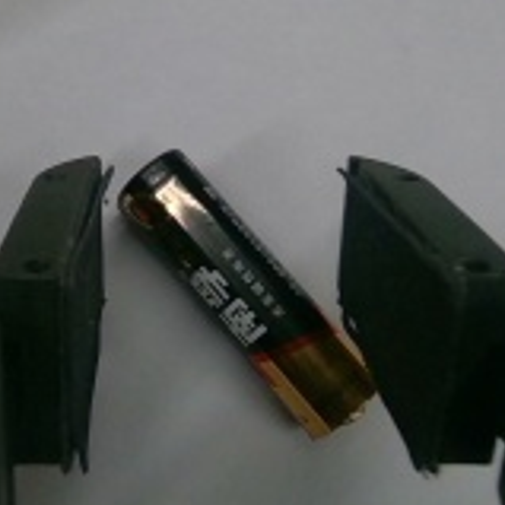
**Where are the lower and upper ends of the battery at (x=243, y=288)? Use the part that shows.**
(x=356, y=416) and (x=140, y=170)

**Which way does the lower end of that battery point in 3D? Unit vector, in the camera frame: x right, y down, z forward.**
(0.66, 0.75, -0.05)

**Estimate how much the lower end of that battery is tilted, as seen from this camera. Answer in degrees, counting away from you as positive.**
-2

